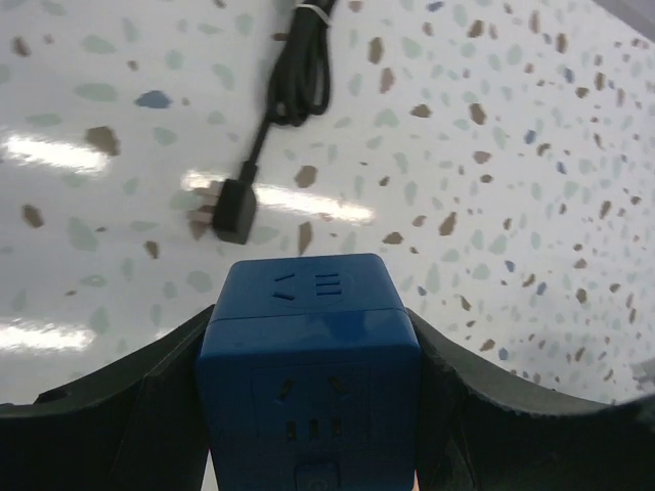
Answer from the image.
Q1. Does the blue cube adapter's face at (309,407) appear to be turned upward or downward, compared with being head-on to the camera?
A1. Downward.

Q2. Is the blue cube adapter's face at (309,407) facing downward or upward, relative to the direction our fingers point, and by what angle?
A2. Upward by 32°.

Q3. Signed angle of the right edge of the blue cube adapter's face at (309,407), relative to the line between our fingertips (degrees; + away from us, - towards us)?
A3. 5

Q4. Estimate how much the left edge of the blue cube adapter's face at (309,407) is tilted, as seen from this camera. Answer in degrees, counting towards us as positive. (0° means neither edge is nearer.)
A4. 4

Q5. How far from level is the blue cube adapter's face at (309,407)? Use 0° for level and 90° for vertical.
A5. 21°.

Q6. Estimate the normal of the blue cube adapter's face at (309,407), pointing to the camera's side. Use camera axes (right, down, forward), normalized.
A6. (0.09, 0.27, -0.96)

